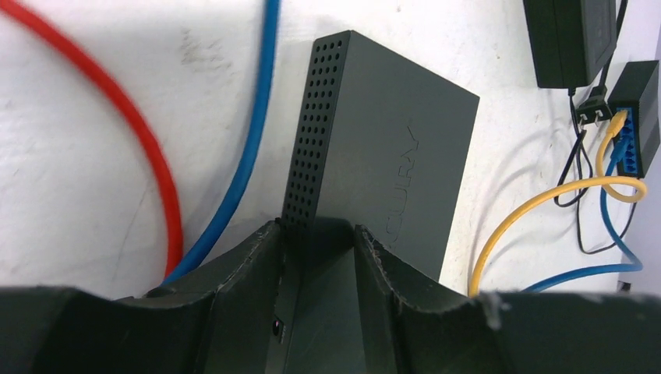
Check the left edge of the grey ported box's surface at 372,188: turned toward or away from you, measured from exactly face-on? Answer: toward me
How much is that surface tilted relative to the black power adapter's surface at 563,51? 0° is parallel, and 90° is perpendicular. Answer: 86°
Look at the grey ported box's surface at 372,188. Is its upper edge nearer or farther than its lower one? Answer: nearer
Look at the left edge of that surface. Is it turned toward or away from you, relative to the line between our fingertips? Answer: toward me
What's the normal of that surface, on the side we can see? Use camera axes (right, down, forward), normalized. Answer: x=0.56, y=0.17, z=-0.81
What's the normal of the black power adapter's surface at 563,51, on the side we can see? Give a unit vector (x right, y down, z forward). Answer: x=-0.63, y=0.67, z=-0.38
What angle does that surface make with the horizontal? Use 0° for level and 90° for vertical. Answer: 87°
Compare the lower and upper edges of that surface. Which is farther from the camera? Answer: the lower edge
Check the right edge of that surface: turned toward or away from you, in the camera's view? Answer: toward me
